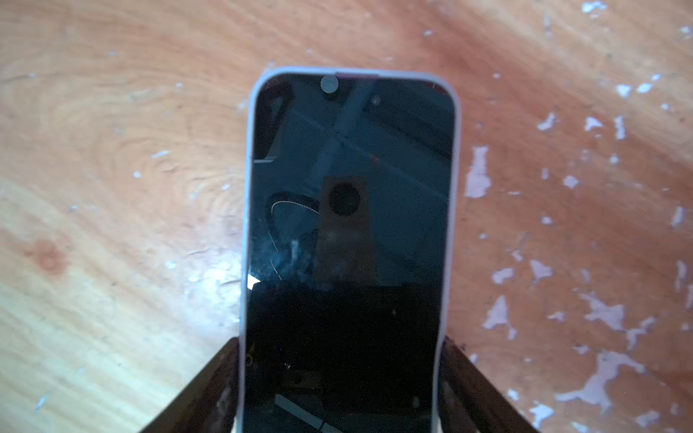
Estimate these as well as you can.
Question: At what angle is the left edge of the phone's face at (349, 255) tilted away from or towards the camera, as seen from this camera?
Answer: 4° towards

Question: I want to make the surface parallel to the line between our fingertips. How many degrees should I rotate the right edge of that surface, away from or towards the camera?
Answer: 0°

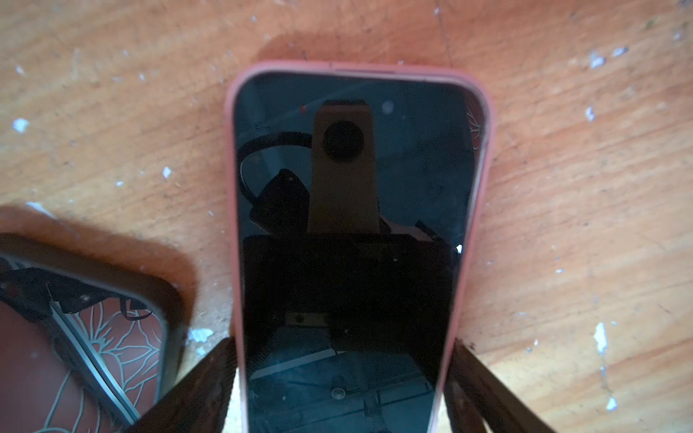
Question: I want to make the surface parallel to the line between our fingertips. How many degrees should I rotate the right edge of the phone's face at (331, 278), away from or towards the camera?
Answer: turn it 1° away from the camera

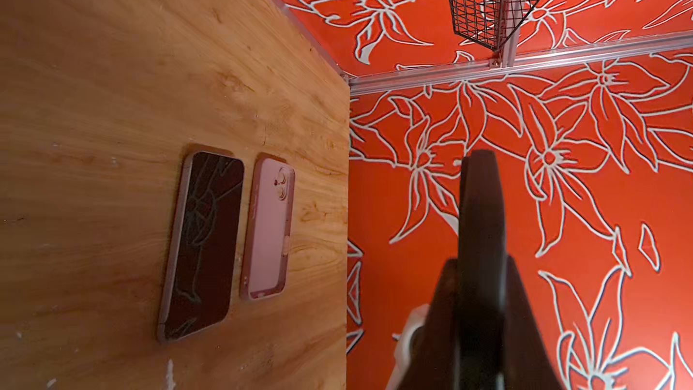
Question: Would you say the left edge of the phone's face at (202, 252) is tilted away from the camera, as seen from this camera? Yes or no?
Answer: no

